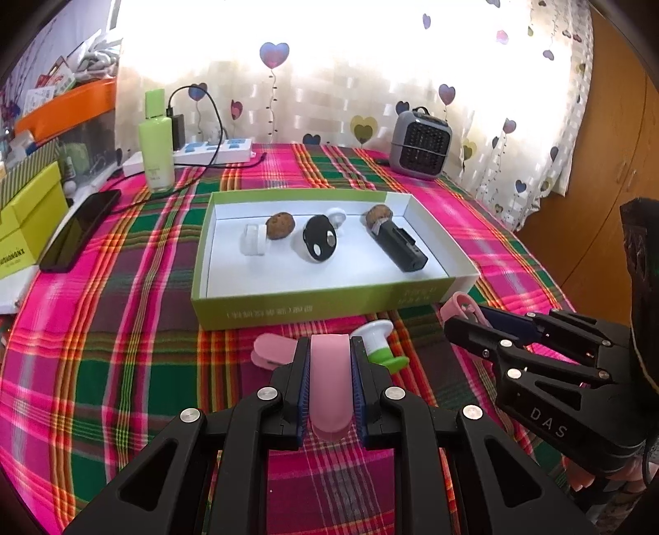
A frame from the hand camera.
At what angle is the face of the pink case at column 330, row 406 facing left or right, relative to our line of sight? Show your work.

Normal (right, down, forward): x=0.02, y=-0.53, z=-0.85
Result: 1° right

